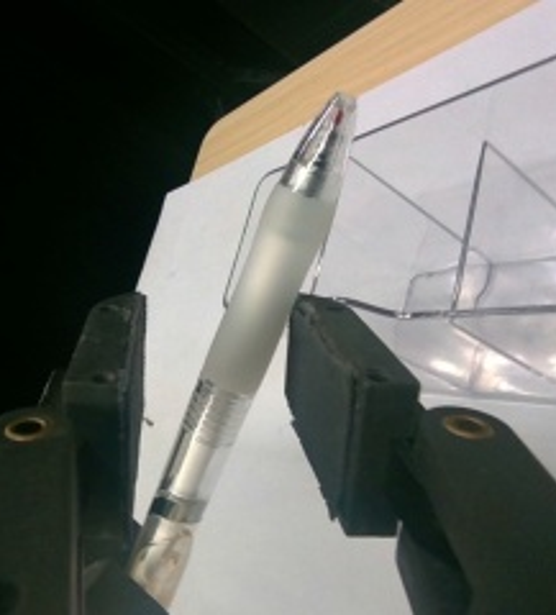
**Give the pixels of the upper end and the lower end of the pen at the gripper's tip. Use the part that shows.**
column 348, row 95 and column 142, row 594

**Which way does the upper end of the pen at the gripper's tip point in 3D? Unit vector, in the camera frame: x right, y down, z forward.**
x=0.36, y=-0.87, z=-0.34

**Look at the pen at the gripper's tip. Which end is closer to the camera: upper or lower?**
the upper end

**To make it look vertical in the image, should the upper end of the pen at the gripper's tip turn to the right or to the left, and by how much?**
turn it to the left by 22 degrees

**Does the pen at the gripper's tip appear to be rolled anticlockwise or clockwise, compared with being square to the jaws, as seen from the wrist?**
clockwise

